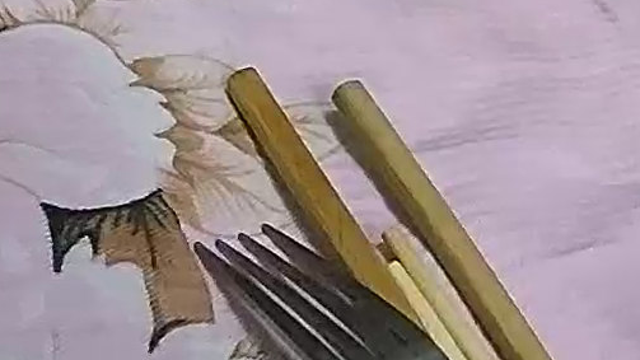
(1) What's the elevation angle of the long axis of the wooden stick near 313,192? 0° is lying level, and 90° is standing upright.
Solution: 2 degrees
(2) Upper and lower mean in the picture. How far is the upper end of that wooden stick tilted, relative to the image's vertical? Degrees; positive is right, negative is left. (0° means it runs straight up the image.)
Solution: -34
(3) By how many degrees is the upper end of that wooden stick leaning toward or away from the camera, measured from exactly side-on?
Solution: 24 degrees away from the camera
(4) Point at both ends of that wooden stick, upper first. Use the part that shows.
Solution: 231,73 and 395,311
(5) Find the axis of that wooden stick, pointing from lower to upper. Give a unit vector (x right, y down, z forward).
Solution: x=-0.52, y=-0.75, z=0.40
